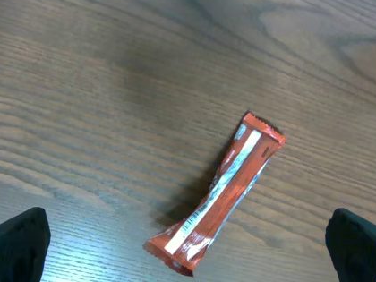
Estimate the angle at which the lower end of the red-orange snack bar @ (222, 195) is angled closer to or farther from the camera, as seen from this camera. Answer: Closer by 15 degrees
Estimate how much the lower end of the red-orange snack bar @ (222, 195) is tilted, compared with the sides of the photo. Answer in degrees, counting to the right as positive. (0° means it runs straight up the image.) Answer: -34
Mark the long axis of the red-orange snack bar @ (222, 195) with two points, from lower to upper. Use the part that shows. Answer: (170, 271) and (270, 125)
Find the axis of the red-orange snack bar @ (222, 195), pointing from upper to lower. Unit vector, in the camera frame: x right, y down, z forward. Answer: [-0.59, 0.74, -0.31]
